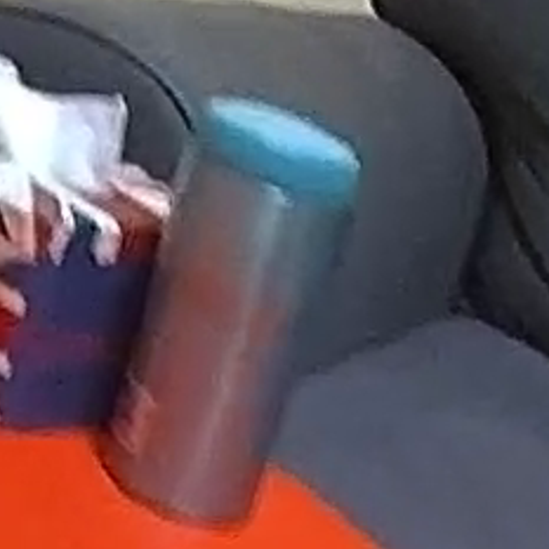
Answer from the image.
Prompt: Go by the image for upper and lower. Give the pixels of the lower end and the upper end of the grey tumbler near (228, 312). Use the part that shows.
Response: (167, 516) and (281, 107)

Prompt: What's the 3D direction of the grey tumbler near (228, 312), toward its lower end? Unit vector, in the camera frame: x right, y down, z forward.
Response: x=-0.30, y=0.92, z=0.27

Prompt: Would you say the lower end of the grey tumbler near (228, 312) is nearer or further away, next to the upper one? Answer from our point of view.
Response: Further away.

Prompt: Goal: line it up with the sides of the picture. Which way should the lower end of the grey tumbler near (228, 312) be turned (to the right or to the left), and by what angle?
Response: Turn it 16 degrees right.

